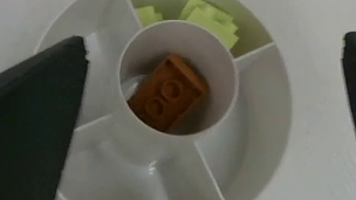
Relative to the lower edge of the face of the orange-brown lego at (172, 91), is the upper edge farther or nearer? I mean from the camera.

nearer

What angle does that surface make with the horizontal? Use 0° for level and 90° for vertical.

41 deg

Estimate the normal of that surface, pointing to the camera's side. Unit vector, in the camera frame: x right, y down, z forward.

(-0.16, 0.34, -0.93)

